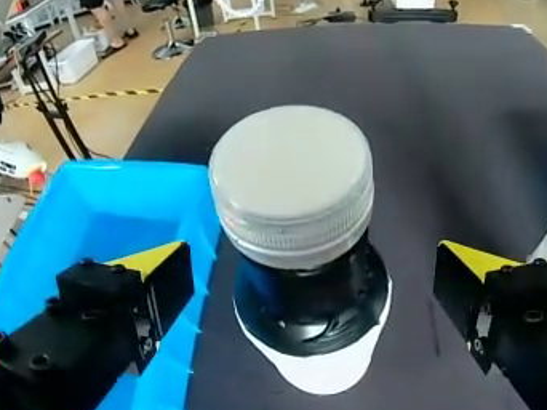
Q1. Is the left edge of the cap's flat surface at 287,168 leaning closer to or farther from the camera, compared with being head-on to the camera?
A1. farther

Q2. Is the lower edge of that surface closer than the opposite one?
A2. yes

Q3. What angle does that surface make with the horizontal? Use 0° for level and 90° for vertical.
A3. 5°

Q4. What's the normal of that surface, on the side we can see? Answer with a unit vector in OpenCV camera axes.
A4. [-0.17, -0.54, -0.82]

